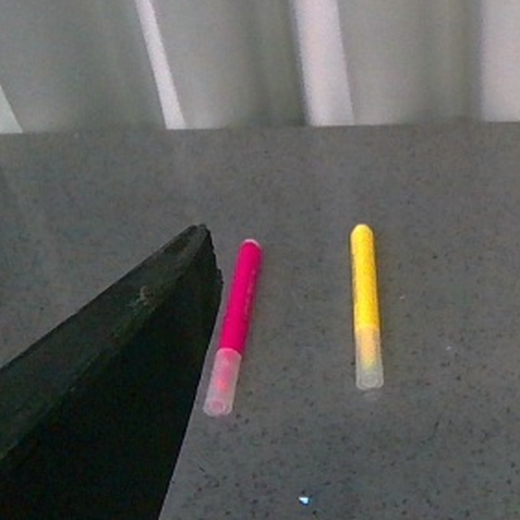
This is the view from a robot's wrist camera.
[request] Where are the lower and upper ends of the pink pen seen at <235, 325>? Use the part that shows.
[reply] <216, 416> and <253, 240>
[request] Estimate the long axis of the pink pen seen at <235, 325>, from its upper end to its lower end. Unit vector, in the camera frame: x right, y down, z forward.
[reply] (-0.12, 0.70, -0.70)
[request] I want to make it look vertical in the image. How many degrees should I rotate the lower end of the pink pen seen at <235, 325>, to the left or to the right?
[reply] turn it to the right by 12°
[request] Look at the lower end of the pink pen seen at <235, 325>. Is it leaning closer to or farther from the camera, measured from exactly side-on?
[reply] closer to the camera
